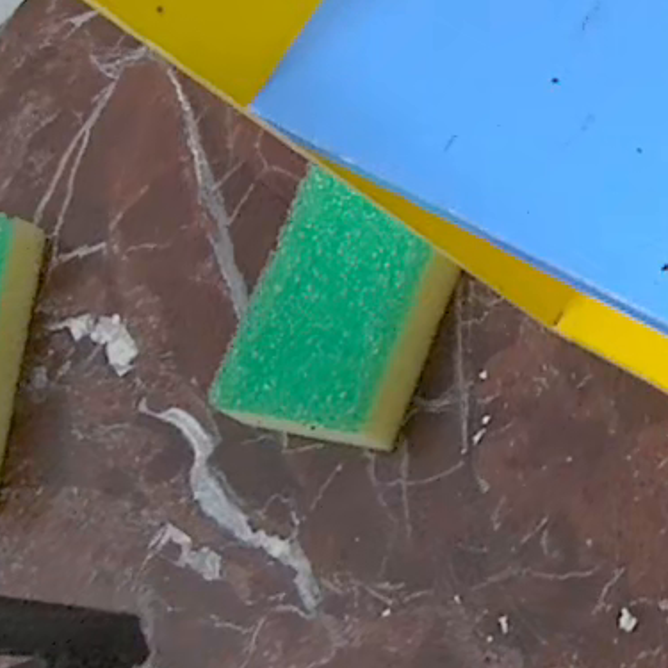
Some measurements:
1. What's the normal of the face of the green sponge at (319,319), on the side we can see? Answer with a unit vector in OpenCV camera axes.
(-0.65, -0.37, -0.67)
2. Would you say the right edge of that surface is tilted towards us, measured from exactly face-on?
Yes
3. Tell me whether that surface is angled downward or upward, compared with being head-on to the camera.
Up
